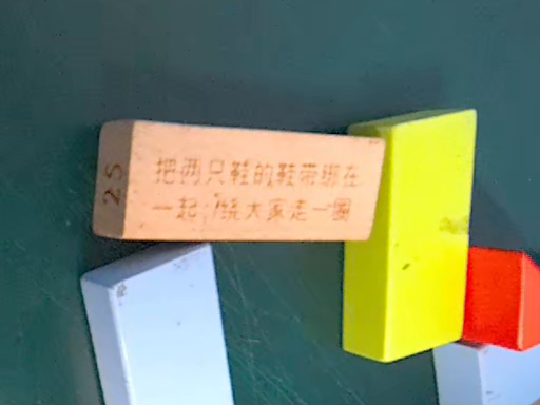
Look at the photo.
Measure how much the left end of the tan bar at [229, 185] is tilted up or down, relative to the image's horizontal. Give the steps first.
Ends: left [95, 182]; right [382, 188]
Result: 1 deg up
